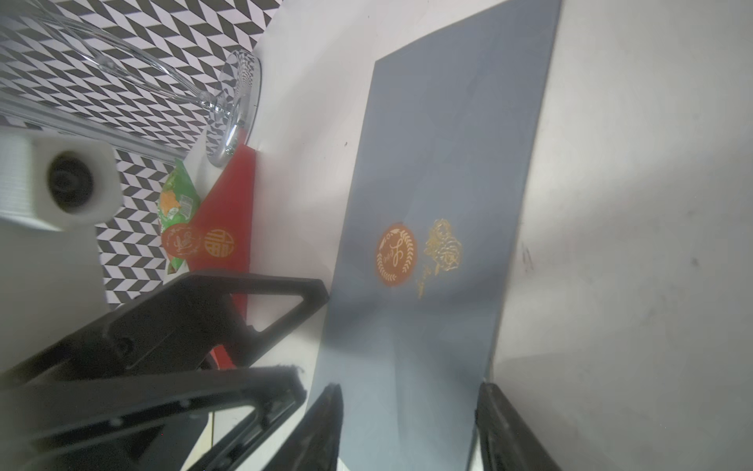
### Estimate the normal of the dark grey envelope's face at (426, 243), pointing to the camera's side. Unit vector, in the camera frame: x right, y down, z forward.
[-0.71, -0.17, -0.68]

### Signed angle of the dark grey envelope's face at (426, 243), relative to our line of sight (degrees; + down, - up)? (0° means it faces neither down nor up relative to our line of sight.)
-11

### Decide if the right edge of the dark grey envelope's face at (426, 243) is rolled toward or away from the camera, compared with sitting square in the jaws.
Toward

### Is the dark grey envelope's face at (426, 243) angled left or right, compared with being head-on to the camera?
Left

